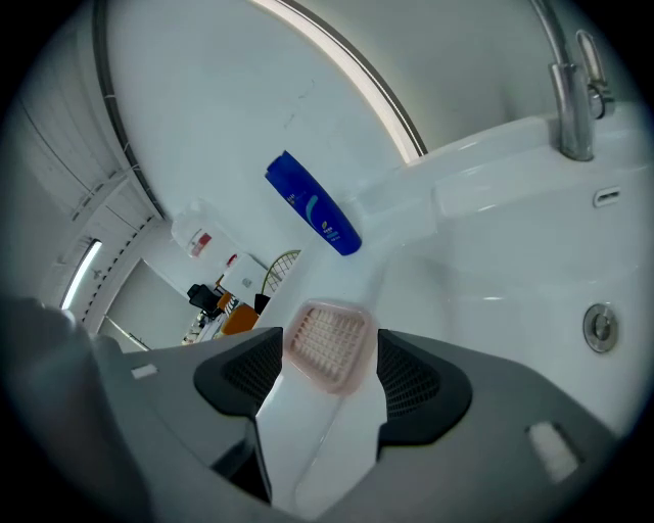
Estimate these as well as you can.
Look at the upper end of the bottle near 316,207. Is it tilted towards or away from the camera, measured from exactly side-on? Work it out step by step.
Ends: upper 272,161; lower 355,252
Axis, lower to upper (right, down, forward): x=-0.64, y=-0.62, z=-0.46
Result: Towards.
